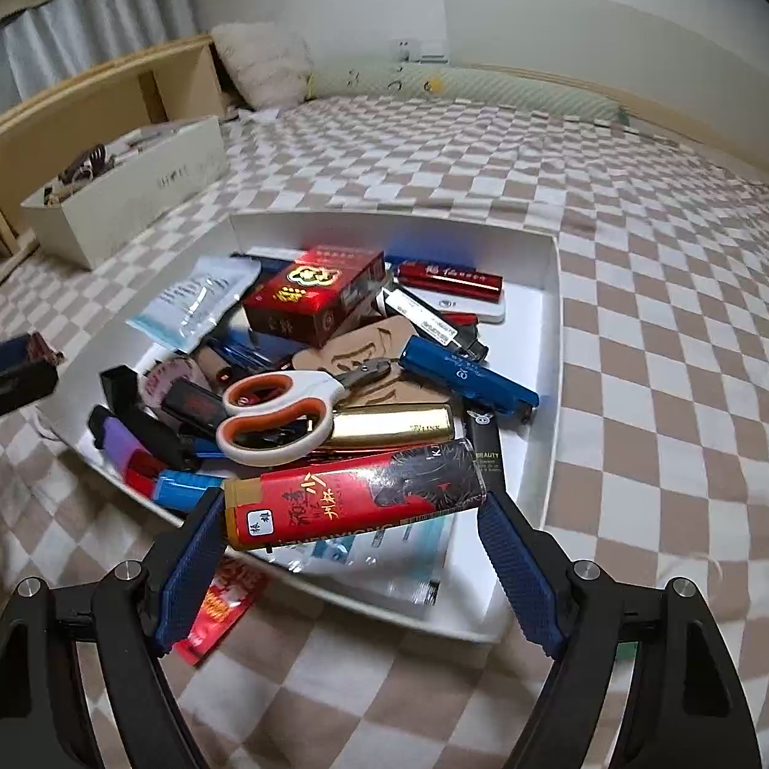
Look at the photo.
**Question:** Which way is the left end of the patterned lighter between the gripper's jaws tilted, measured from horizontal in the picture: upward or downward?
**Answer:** Down.

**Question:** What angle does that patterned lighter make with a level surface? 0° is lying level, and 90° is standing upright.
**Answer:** 7 degrees.

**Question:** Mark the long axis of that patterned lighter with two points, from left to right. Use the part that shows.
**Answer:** (222, 519) and (480, 467)

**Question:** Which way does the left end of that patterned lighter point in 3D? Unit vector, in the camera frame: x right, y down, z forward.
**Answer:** x=-0.97, y=0.17, z=-0.20

